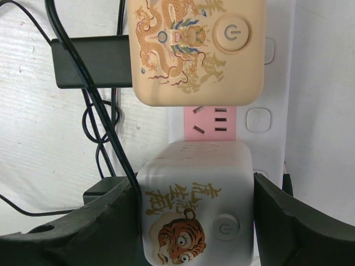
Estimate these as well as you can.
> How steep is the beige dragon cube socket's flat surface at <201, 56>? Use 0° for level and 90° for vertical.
4 degrees
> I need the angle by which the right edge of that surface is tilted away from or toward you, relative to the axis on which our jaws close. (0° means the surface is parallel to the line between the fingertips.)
toward by 4 degrees
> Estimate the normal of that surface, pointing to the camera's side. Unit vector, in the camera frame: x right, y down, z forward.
x=-0.15, y=0.26, z=-0.96
